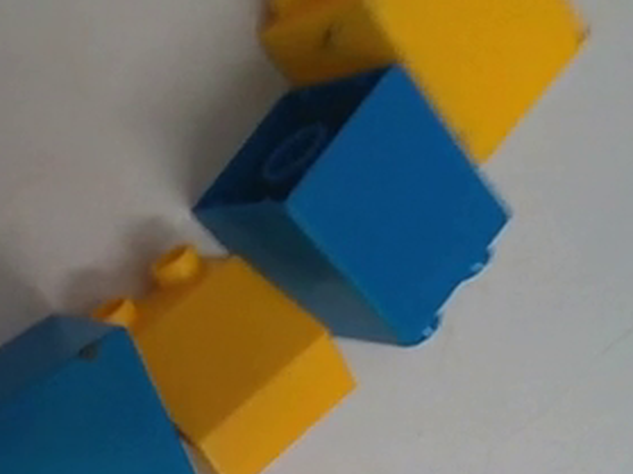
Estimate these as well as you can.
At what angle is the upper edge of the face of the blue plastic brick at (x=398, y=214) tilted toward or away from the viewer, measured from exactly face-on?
Away by 1°.
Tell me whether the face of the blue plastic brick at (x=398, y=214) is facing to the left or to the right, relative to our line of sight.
Right.
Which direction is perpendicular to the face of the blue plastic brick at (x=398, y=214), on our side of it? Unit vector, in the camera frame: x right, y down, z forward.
x=0.59, y=0.00, z=-0.80
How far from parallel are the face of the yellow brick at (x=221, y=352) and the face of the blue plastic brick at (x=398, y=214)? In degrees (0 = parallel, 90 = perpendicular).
42°.
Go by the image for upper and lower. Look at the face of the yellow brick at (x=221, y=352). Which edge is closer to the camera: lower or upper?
Lower.
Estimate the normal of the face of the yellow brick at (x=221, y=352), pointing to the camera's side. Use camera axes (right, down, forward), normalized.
x=0.10, y=-0.52, z=-0.85
